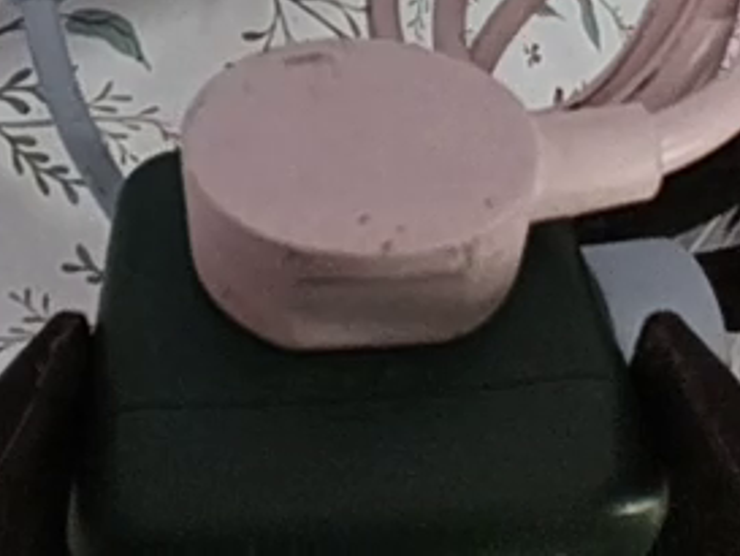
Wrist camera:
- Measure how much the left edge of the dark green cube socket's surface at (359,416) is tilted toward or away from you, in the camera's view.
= 4° toward
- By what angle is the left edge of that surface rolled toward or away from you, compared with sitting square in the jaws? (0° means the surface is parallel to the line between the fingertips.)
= 4° toward
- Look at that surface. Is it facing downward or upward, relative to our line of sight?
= up
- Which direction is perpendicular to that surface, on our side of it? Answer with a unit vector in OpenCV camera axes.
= (0.07, -0.58, -0.81)
